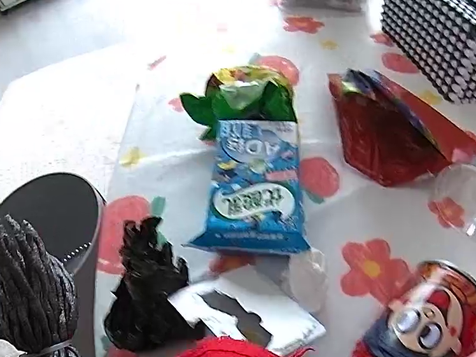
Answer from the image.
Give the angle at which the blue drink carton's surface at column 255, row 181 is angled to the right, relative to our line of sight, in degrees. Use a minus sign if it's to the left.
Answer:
-2
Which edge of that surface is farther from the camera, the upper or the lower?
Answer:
the upper edge
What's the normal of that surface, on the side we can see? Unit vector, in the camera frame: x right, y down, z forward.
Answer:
[-0.06, -0.60, -0.80]
